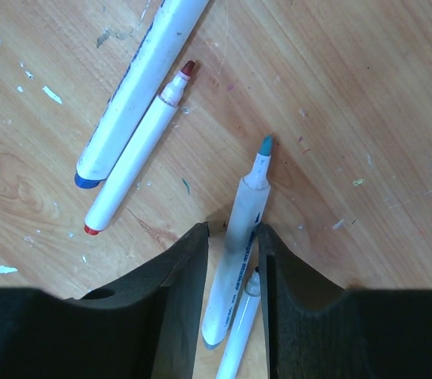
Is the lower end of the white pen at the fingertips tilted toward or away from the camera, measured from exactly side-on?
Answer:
away from the camera
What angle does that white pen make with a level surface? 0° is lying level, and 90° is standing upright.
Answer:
4°
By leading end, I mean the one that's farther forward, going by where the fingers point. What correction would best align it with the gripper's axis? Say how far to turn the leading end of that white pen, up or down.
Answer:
turn it 61° down
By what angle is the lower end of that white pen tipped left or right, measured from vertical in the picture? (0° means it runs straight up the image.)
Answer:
15° left
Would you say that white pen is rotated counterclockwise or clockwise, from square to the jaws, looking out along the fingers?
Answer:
clockwise
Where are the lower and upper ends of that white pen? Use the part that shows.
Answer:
(209, 349) and (268, 135)
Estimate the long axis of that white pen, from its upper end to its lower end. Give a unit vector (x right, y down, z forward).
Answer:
x=-0.21, y=0.90, z=0.37
